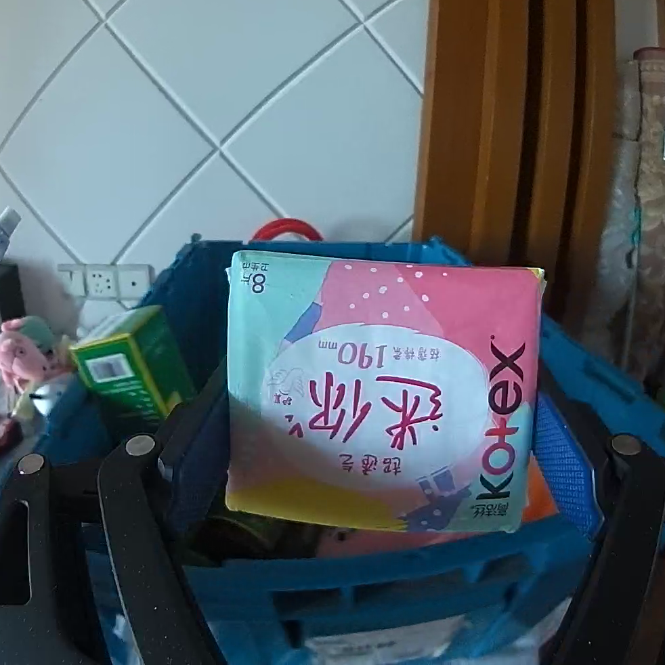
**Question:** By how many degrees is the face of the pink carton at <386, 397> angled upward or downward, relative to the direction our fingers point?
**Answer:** 29 degrees upward

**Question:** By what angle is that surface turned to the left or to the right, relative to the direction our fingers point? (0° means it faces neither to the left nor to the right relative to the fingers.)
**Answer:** 1 degree to the left

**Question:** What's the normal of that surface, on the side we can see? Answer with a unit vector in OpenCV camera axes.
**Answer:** x=-0.14, y=-0.04, z=-0.99

